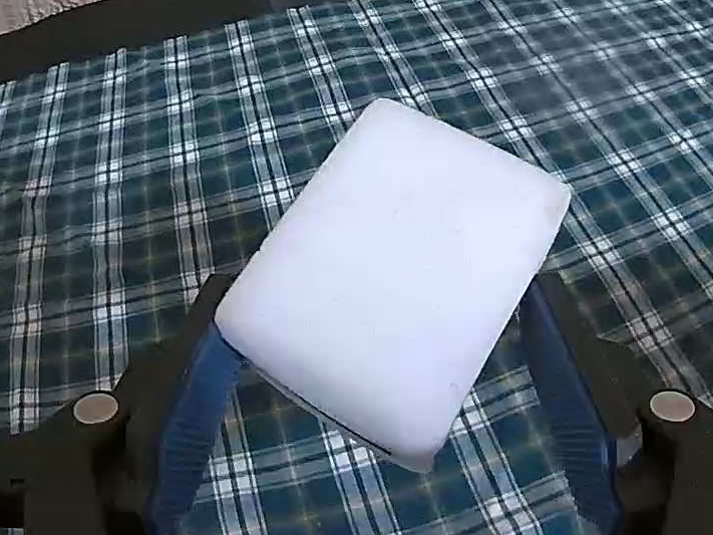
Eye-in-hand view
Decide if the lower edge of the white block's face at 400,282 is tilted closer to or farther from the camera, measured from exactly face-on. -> Closer
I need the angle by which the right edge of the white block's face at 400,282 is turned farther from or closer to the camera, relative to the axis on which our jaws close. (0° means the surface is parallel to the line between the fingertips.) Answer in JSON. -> {"direction": "farther", "degrees": 2}
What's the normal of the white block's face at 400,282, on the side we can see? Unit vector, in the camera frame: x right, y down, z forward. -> x=0.01, y=-0.39, z=-0.92
